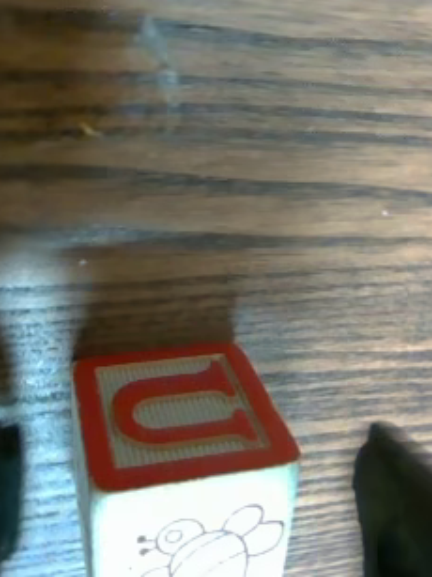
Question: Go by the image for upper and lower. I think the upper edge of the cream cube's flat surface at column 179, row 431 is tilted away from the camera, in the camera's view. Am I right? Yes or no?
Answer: yes

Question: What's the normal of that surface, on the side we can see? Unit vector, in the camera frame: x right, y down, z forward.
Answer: (0.07, -0.85, -0.52)

